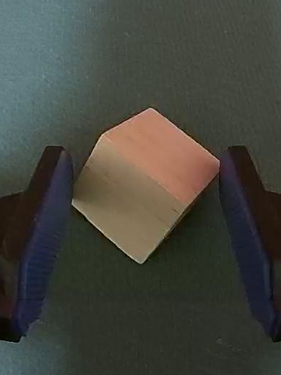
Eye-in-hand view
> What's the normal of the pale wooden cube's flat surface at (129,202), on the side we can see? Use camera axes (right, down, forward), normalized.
x=-0.46, y=0.39, z=-0.80
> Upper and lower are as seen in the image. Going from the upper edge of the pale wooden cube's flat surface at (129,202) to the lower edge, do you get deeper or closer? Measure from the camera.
Deeper.
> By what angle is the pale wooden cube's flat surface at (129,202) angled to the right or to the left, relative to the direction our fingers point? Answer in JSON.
{"direction": "left", "degrees": 27}
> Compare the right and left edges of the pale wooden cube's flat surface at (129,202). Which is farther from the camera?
Left.
